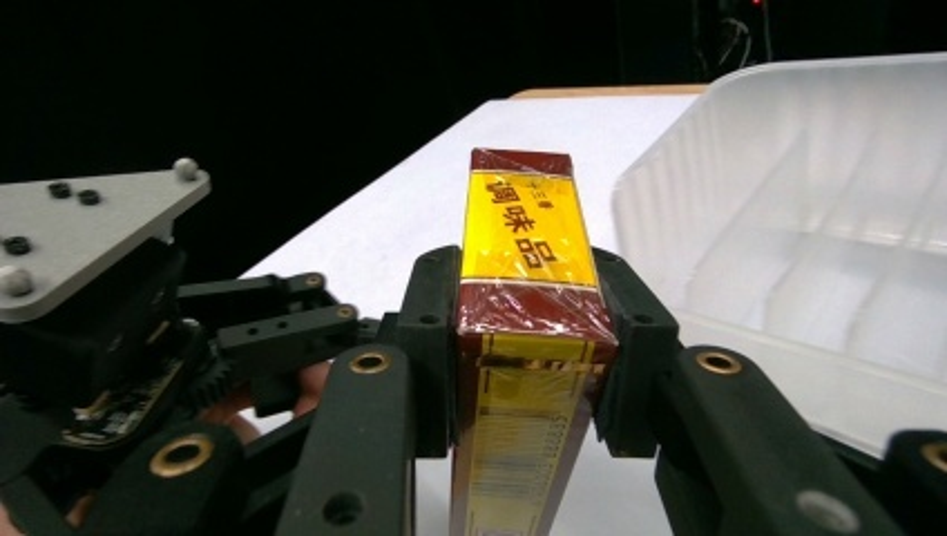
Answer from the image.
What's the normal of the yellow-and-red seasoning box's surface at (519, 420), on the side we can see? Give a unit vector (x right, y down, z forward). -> [-0.03, 0.59, -0.81]
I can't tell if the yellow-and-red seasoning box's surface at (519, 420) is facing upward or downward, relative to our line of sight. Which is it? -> downward
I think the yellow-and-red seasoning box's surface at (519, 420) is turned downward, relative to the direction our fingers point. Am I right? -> yep
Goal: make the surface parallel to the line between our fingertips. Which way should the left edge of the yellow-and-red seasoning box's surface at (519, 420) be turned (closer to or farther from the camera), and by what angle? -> turn it closer to the camera by 2°
